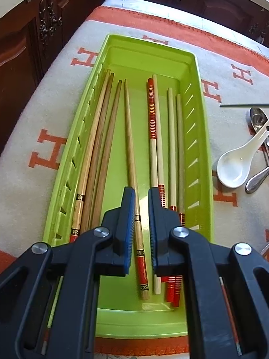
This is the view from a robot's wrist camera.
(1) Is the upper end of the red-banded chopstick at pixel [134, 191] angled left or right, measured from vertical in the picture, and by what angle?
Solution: Left by 5°.
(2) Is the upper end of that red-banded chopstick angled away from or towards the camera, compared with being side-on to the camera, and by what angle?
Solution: Away by 19°.
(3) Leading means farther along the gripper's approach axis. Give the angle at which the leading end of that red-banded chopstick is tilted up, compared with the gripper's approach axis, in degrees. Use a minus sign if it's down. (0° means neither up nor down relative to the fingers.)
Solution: 46
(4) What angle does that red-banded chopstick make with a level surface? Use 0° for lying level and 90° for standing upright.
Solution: 2°.
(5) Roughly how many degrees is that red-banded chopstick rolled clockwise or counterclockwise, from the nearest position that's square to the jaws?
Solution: Counterclockwise by 8°.
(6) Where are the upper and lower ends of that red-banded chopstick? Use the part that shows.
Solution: [125, 80] and [145, 299]
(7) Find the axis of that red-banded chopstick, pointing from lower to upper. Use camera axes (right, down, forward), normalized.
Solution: [-0.08, -0.95, 0.29]
